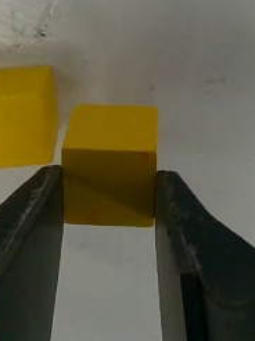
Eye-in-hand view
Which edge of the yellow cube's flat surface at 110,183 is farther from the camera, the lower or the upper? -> lower
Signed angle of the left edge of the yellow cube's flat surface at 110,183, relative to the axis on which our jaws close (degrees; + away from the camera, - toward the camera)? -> 4
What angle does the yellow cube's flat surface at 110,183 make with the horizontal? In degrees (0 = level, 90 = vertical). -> 7 deg
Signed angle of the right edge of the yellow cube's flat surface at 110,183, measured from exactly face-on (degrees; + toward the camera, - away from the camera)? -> 8
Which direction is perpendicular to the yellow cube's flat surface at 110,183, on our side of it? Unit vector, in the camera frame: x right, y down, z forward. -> [-0.08, 0.49, -0.87]
